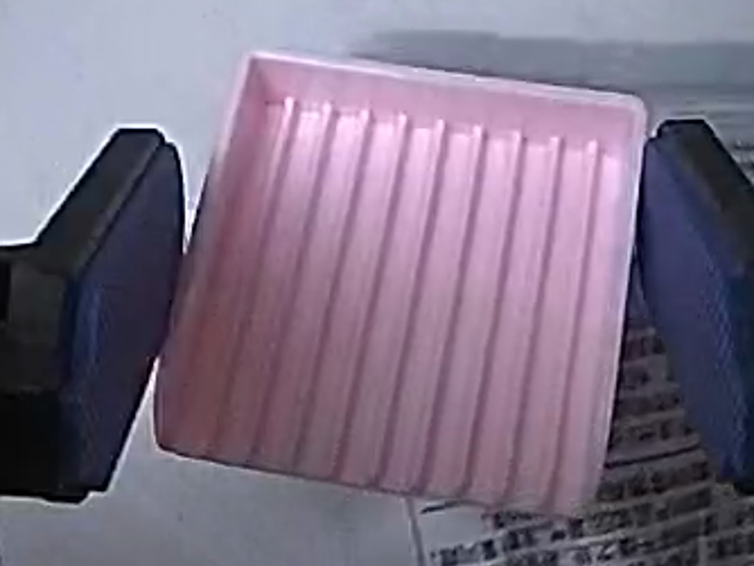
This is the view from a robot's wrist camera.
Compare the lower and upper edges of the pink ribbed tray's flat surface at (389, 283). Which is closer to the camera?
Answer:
Lower.
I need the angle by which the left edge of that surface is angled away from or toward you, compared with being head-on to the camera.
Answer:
Away by 4 deg.
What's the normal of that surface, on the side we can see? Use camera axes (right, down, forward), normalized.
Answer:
(-0.07, -0.28, -0.96)
